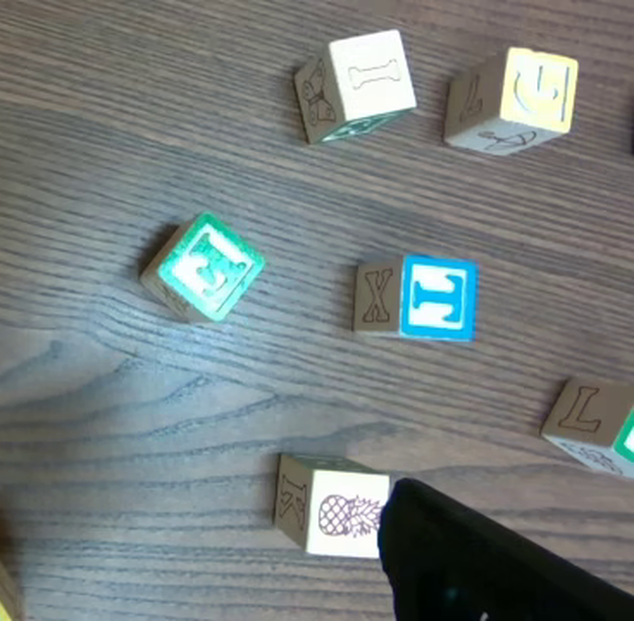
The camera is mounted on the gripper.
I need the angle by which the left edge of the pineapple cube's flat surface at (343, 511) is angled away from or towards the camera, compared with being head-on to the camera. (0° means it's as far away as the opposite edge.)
29° towards.
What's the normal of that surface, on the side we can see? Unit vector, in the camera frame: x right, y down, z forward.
x=0.46, y=-0.05, z=-0.89
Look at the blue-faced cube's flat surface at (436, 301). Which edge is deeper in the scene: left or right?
Right.
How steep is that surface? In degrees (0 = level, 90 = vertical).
2°.
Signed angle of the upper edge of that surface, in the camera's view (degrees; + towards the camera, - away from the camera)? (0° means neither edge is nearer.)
-6
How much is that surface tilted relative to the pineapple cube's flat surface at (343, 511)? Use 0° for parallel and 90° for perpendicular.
1°.
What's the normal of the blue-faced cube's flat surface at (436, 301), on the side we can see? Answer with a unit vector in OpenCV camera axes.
x=0.45, y=-0.07, z=-0.89
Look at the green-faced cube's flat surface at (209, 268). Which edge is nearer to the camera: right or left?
Left.
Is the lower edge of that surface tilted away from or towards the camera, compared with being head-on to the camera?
Towards.
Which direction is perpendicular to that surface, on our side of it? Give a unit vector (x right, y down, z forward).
x=0.44, y=-0.08, z=-0.89
